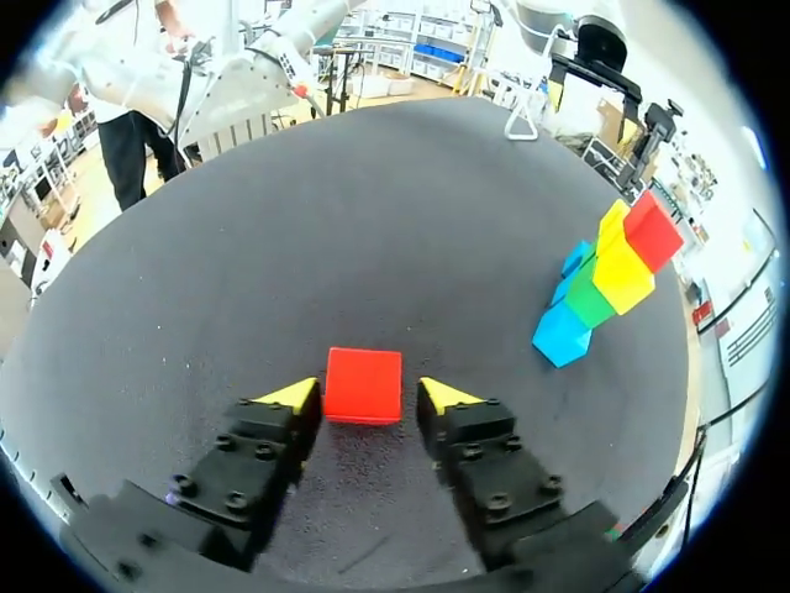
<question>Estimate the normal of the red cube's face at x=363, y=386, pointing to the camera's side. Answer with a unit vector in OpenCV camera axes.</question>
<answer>[0.19, -0.52, -0.83]</answer>
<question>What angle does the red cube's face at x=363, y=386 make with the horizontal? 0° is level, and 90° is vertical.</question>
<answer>2 degrees</answer>
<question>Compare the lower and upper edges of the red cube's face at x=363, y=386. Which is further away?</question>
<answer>upper</answer>
